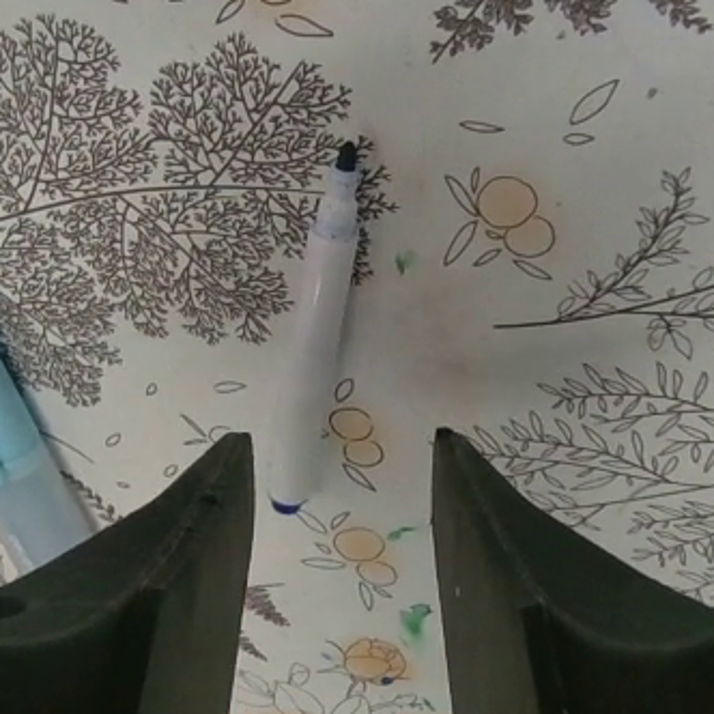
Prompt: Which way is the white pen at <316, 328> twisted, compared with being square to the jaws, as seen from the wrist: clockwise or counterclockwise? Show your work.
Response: Ends: upper <349, 142>; lower <284, 513>
Axis, lower to upper (right, down, forward): x=0.16, y=-0.72, z=-0.67
Fingers: x=0.00, y=-0.77, z=0.63
Result: Clockwise

